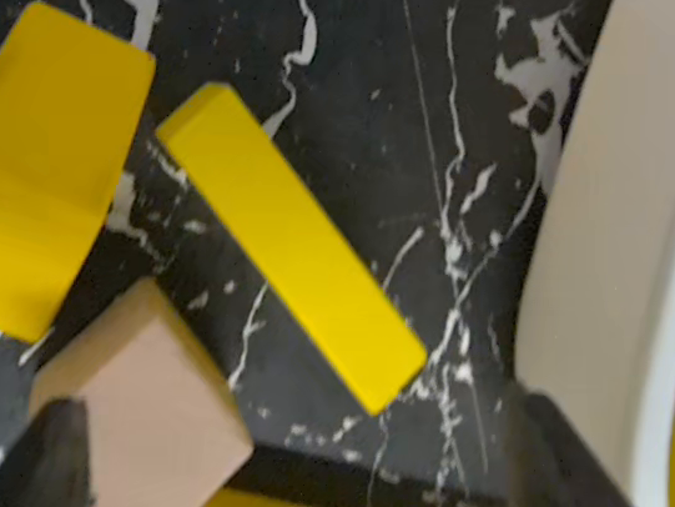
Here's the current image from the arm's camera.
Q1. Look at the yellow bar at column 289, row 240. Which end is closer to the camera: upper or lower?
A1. the upper end

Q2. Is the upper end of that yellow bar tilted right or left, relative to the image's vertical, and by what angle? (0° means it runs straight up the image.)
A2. left by 37 degrees

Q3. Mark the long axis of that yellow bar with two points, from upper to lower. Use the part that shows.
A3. column 186, row 101 and column 401, row 391

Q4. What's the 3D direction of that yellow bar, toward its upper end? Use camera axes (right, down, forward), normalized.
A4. (-0.60, -0.73, -0.32)

